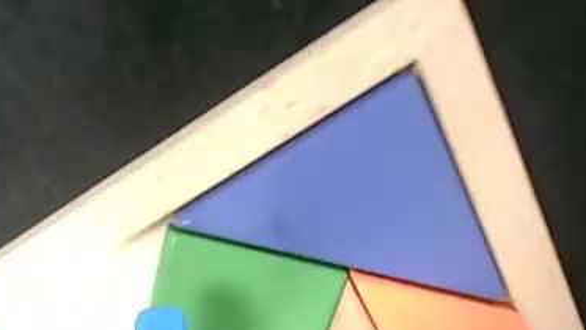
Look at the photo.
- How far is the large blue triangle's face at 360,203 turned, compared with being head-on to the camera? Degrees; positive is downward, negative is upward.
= 16
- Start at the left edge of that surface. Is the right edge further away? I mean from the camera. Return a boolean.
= true
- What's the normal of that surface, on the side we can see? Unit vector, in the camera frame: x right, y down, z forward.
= x=0.15, y=0.22, z=-0.96
